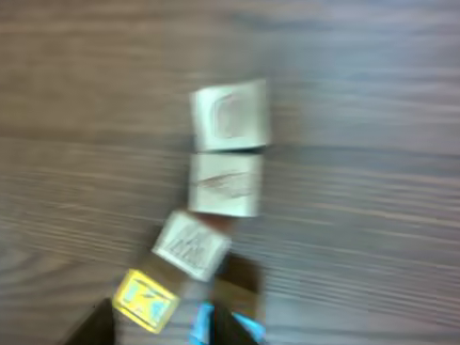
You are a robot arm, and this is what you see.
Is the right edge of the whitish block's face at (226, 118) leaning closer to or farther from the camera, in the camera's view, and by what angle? closer by 8°
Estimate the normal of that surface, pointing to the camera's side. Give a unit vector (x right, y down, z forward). x=-0.13, y=0.13, z=-0.98
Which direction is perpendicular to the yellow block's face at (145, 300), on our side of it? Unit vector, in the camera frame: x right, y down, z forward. x=-0.11, y=0.08, z=-0.99
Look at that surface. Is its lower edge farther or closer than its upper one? farther
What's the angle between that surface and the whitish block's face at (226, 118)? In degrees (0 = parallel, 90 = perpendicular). 3°
